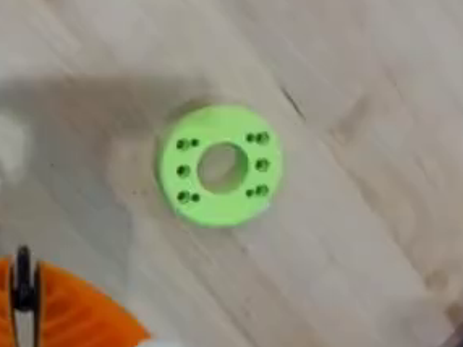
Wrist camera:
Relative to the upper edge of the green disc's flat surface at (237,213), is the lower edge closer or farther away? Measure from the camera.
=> farther away
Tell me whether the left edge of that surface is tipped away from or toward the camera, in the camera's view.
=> toward
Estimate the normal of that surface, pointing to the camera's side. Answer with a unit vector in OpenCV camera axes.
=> x=0.32, y=0.11, z=-0.94
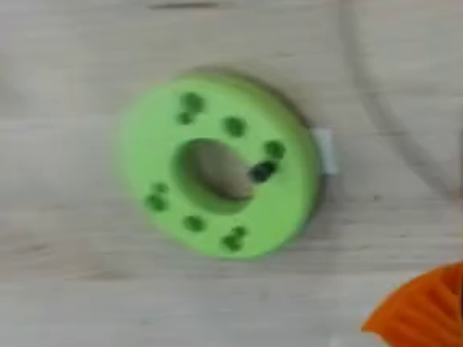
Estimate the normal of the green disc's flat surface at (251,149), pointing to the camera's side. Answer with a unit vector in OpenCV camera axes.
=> x=-0.41, y=0.39, z=-0.83
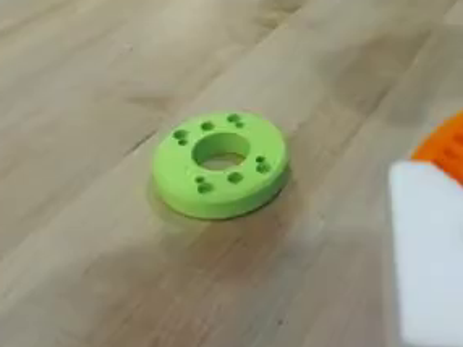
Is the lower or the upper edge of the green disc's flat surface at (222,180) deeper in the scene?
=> upper
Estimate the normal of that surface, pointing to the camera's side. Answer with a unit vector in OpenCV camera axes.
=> x=-0.12, y=-0.71, z=-0.70
